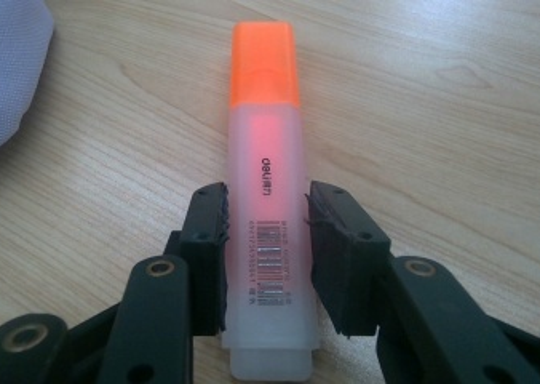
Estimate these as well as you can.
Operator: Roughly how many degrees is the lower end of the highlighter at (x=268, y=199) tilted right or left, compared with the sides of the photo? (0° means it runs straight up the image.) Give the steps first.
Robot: Ends: lower (x=272, y=380); upper (x=262, y=21)
Result: 2° right
